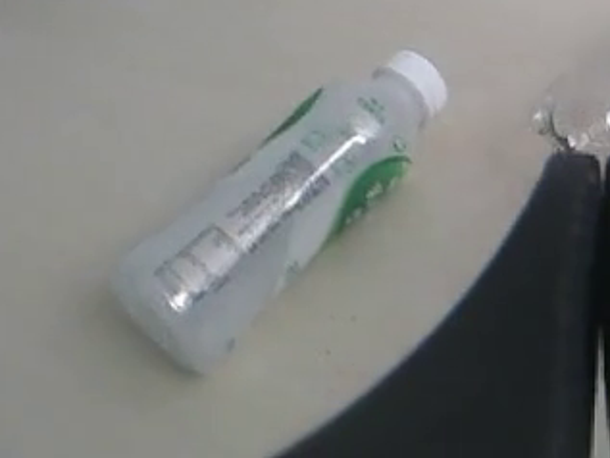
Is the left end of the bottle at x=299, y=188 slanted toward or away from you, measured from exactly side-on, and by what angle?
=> Toward by 18°.
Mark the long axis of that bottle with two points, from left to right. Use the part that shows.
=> x=147, y=333 and x=430, y=63
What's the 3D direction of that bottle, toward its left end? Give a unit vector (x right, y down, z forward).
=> (-0.68, 0.68, -0.27)
